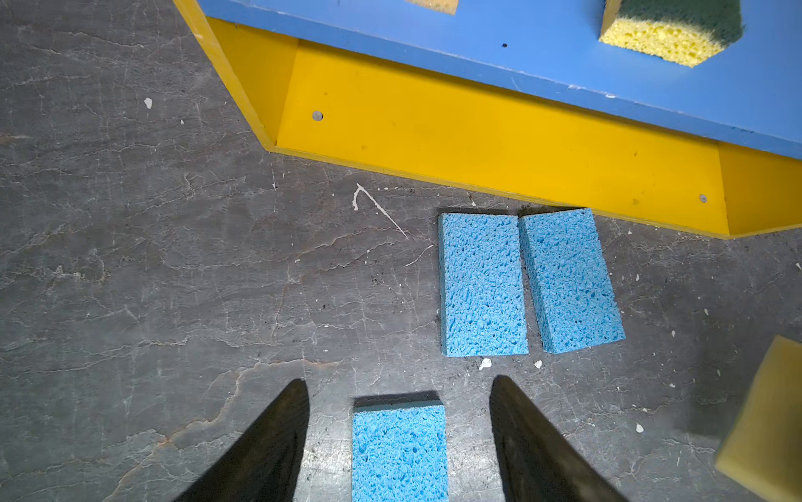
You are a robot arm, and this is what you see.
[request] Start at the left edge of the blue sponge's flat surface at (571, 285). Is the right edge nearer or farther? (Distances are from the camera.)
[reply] farther
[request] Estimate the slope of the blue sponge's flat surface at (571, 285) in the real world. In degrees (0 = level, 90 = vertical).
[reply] 0 degrees
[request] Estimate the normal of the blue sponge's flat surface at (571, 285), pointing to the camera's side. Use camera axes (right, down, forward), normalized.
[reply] (0.15, -0.17, -0.97)
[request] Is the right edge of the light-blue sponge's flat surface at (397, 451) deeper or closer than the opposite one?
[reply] deeper
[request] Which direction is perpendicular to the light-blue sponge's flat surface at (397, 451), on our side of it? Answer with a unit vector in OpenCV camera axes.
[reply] (0.15, -0.17, -0.97)
